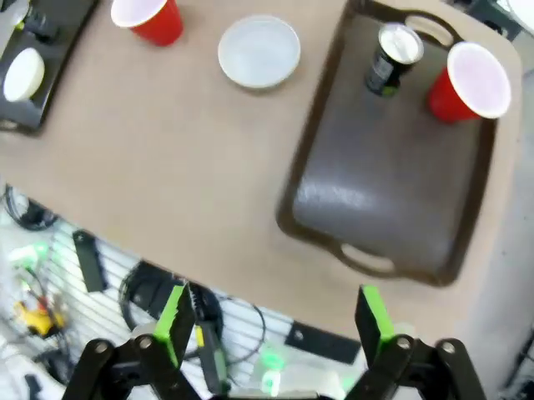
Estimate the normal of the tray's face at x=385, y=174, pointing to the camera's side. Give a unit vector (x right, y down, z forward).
[-0.11, 0.01, -0.99]
